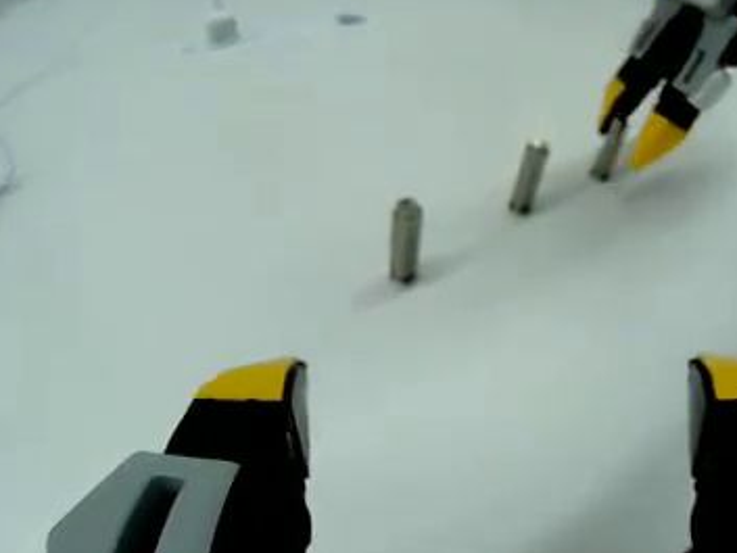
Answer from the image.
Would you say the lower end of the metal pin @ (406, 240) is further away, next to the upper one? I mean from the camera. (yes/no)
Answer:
yes
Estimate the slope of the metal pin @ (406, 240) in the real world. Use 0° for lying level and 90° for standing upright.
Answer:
88°
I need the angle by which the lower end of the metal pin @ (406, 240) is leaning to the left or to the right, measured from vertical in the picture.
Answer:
4° to the left
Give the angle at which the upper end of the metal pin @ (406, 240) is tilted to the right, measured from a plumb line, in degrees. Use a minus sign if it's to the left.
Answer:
0
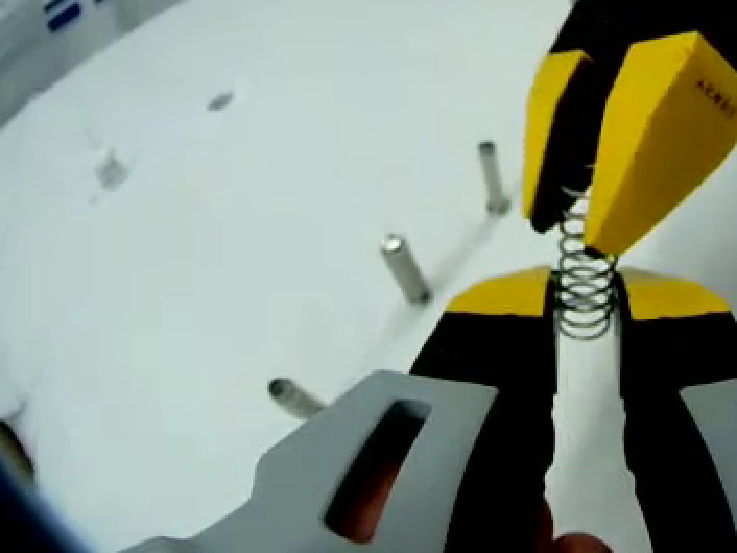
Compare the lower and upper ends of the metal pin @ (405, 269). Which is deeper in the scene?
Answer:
the lower end
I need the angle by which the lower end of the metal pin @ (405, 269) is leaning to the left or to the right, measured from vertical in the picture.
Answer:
27° to the right
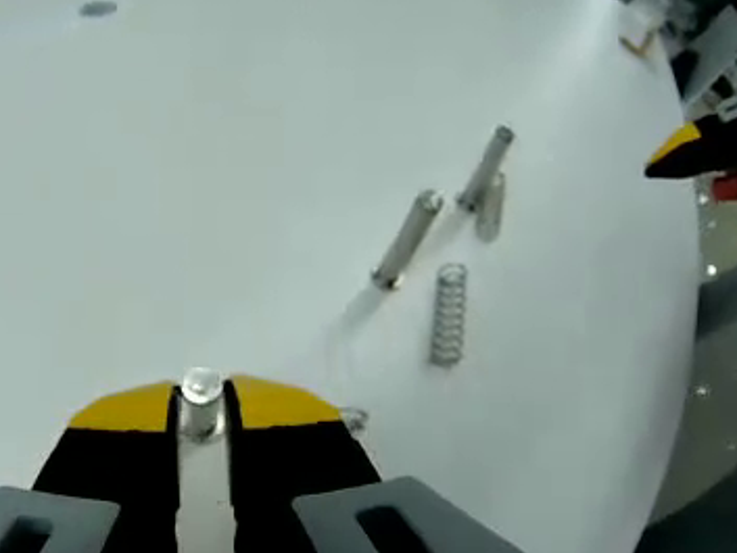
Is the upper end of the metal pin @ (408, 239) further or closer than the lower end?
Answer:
closer
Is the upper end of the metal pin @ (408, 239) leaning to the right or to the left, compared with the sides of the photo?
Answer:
to the right
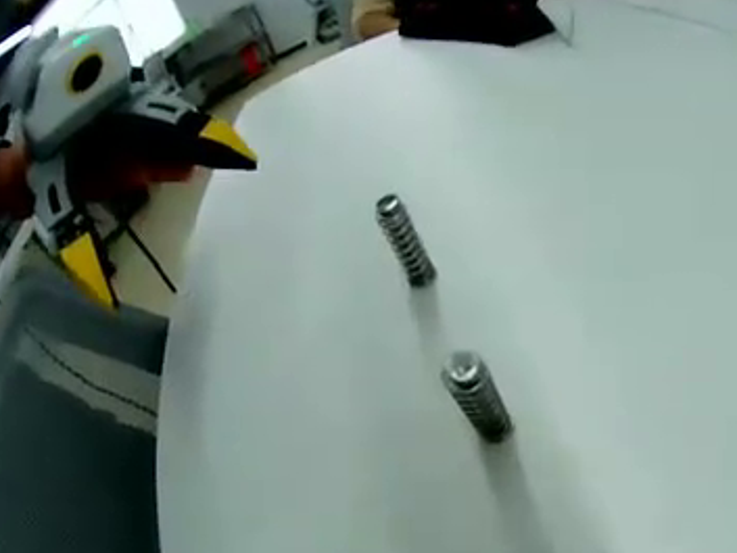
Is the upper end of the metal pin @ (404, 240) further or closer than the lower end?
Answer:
closer
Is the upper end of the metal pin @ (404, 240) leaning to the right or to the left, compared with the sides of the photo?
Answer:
to the left
